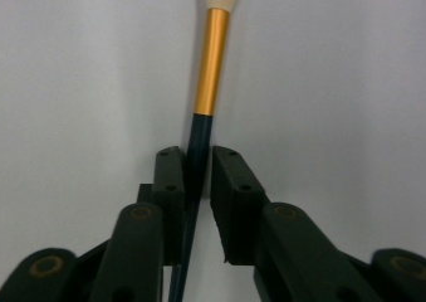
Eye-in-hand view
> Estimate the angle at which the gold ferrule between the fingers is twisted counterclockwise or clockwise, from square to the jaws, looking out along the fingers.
9° CW.
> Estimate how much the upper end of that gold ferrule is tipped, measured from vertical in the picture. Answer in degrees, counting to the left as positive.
-10
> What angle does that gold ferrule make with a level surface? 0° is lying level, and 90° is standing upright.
1°.
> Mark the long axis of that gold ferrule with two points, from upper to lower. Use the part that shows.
x=220, y=9 and x=202, y=114
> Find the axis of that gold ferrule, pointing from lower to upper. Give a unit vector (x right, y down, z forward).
x=0.18, y=-0.97, z=-0.17
